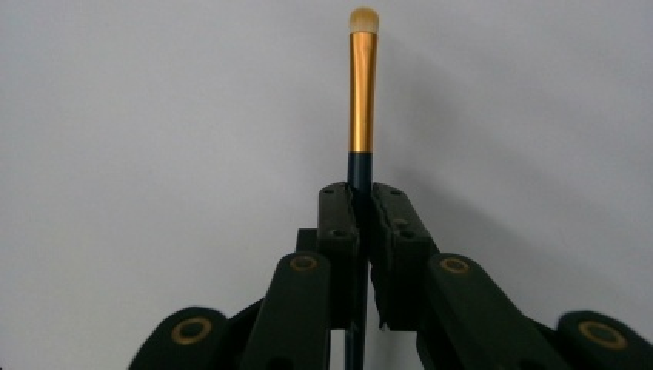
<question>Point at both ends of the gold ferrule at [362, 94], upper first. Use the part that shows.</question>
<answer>[363, 33] and [361, 151]</answer>
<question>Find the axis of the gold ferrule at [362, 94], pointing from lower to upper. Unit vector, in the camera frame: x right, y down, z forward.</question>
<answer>[0.00, -0.98, -0.17]</answer>
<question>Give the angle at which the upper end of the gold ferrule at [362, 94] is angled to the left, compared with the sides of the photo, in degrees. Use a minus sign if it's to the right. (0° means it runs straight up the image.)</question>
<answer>-1</answer>
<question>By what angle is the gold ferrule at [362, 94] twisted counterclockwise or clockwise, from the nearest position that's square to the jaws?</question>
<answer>0°</answer>
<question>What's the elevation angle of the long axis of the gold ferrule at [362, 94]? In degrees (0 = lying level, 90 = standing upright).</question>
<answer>16°</answer>
